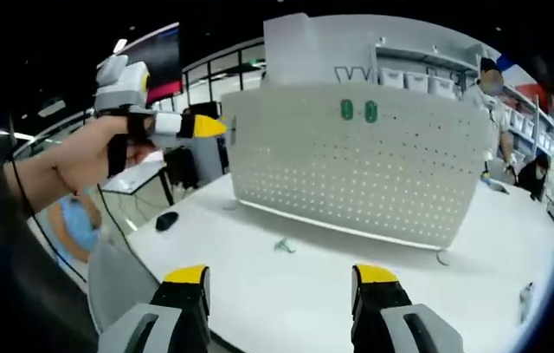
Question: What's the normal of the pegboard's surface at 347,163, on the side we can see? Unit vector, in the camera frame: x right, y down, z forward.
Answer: (-0.51, 0.38, -0.77)

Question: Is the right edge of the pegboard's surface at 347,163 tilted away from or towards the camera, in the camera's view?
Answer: Towards the camera

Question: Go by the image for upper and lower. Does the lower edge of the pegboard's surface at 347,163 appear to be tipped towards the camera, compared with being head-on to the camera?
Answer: No

